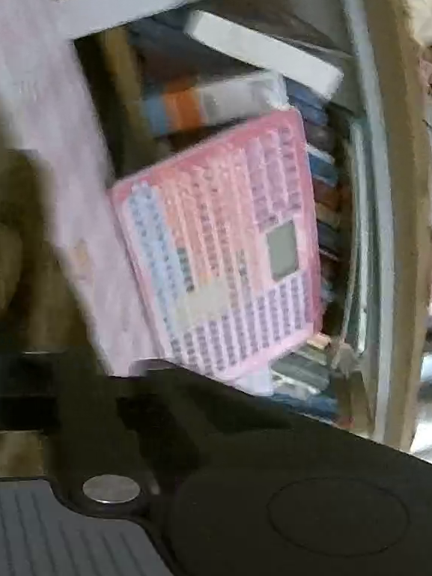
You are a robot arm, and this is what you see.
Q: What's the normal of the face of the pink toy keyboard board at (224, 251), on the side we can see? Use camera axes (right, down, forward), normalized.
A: (0.46, 0.50, -0.73)
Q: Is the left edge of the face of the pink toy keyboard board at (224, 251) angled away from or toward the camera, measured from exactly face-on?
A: toward
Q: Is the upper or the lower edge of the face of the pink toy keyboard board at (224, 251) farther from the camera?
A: lower
